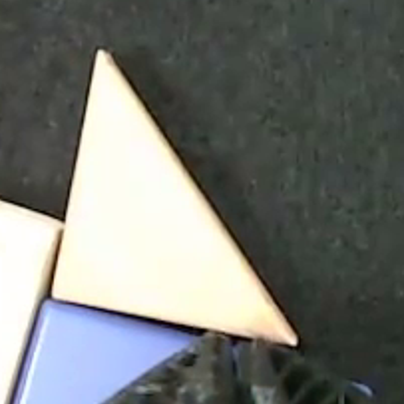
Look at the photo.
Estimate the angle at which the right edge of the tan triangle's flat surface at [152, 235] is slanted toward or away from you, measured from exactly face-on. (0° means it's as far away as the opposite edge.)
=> toward by 10°
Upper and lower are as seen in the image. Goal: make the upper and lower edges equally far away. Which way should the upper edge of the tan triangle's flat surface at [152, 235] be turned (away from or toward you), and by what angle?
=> turn it away from me by 6°
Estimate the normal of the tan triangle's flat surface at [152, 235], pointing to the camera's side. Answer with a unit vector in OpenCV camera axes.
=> x=-0.11, y=0.07, z=-0.99
